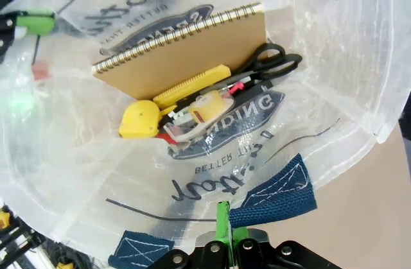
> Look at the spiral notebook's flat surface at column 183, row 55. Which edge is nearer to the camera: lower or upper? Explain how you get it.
Normal (right, down, forward): x=0.25, y=0.92, z=-0.30
Result: The upper edge
